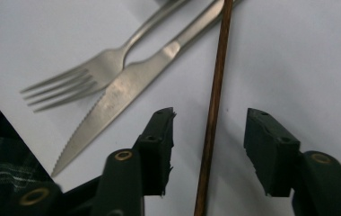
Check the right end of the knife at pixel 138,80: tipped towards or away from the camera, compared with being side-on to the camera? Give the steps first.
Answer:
Ends: right 223,0; left 43,169
Axis, left to right (right, down, forward): [0.73, -0.67, -0.12]
Result: Towards.
